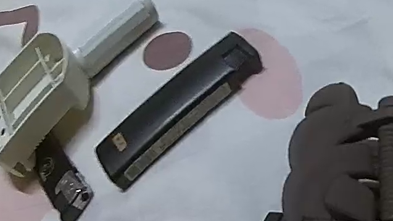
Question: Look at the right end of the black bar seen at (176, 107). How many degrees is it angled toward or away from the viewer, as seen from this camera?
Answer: 2° away

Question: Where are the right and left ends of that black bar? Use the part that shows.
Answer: (254, 46) and (104, 172)

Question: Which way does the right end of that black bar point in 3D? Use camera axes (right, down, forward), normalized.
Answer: (0.78, -0.62, 0.07)

